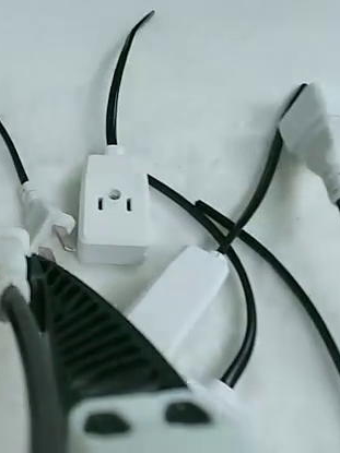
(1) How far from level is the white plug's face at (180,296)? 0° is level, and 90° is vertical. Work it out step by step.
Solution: Normal (right, down, forward): x=0.08, y=-0.54, z=-0.83
Up: x=0.14, y=-0.53, z=-0.83
Result: 3 degrees.
